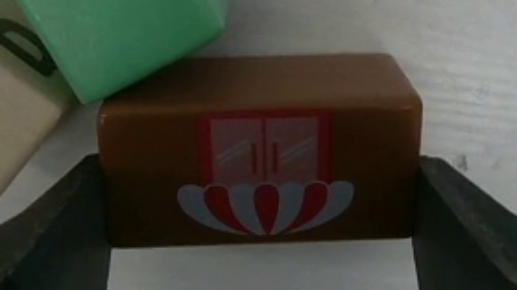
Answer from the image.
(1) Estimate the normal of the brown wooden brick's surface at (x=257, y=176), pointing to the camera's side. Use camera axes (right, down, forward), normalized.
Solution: x=0.02, y=0.39, z=-0.92
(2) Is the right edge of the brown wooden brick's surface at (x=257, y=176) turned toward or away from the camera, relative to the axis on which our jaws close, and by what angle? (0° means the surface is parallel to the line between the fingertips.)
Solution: 3 degrees away from the camera.
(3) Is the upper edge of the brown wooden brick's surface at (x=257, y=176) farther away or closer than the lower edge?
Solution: Closer.
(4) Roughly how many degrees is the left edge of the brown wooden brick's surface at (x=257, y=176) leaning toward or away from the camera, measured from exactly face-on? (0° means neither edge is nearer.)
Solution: 1 degree toward the camera.
